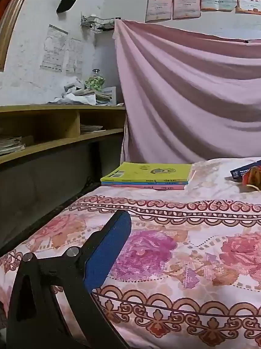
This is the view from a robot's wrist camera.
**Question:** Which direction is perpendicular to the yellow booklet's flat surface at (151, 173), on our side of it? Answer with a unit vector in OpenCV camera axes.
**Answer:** [-0.12, -0.95, -0.28]

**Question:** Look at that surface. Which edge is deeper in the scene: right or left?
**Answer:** Left.

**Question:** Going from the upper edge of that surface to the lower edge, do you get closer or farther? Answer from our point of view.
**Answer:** Closer.

